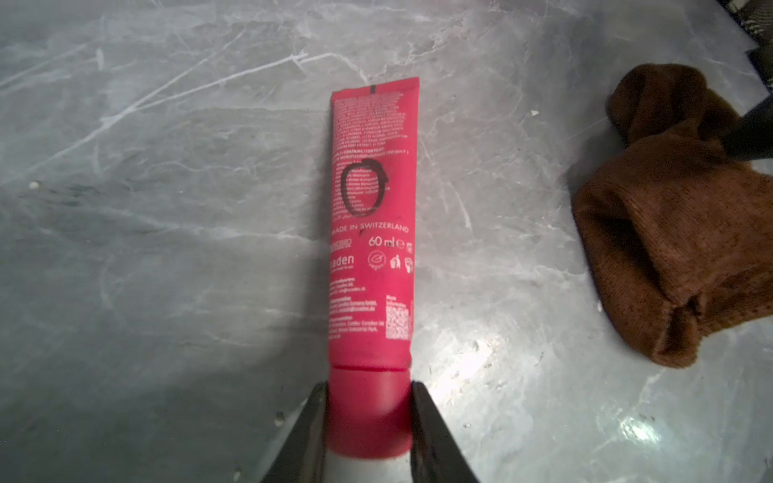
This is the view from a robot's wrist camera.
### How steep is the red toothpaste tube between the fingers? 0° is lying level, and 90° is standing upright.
4°.

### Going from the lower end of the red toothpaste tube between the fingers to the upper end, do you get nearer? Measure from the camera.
No.

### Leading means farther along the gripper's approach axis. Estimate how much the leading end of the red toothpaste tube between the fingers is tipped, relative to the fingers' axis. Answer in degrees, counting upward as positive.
45

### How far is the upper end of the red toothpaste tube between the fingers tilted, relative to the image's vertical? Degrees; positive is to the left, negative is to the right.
0

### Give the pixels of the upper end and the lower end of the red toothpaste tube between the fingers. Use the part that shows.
column 370, row 76 and column 369, row 458

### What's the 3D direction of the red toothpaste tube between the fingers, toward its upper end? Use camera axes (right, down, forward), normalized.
x=-0.02, y=-0.95, z=0.32

